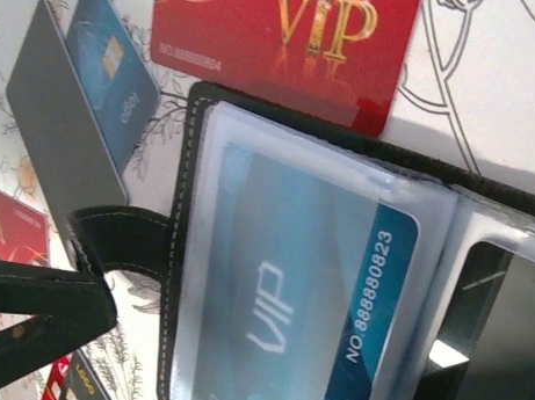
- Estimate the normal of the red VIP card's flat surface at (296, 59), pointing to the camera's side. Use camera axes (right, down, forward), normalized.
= x=-0.71, y=0.05, z=-0.70
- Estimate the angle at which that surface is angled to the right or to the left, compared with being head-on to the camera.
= 43° left
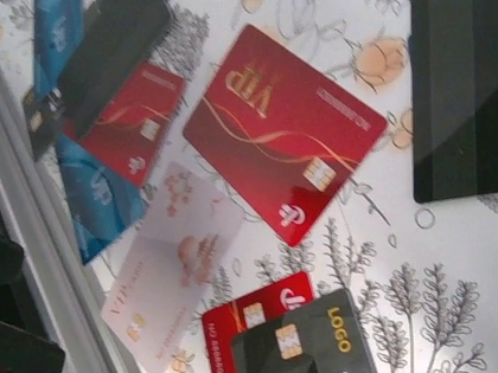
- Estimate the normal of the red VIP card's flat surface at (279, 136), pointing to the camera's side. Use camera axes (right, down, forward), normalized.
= x=-0.63, y=-0.23, z=-0.74
